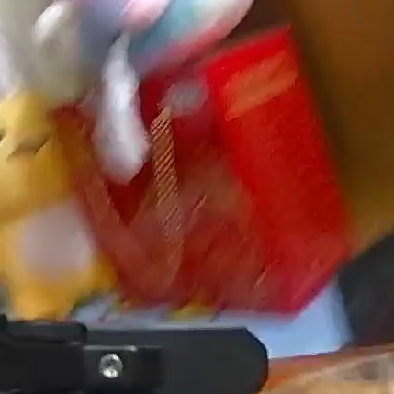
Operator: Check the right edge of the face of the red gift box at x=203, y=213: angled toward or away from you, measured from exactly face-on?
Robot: toward
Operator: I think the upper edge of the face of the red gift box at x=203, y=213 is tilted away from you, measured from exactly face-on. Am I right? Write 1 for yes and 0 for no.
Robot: 0
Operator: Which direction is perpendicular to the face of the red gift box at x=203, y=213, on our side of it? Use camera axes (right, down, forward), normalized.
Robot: x=-0.60, y=0.43, z=-0.67
